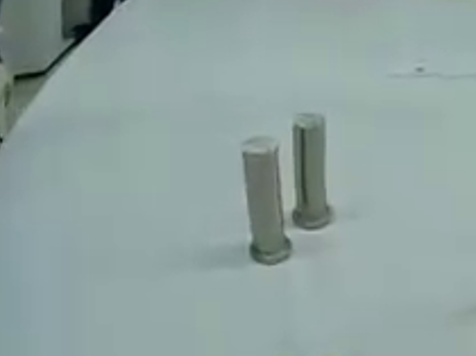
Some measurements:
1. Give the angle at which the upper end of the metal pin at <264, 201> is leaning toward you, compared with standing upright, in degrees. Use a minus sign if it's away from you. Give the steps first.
Ends: upper <260, 137>; lower <272, 264>
Axis, lower to upper (right, down, forward): x=-0.09, y=-0.86, z=-0.50
Up: x=-0.10, y=-0.86, z=-0.50
Result: 0
